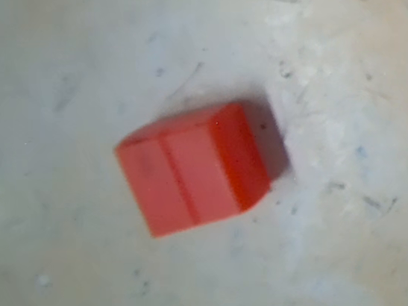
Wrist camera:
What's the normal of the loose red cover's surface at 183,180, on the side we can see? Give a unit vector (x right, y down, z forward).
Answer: x=-0.50, y=0.40, z=-0.77
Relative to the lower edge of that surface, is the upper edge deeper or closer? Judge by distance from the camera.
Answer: Closer
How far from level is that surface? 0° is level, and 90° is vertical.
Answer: 2 degrees
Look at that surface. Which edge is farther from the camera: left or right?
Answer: The left edge
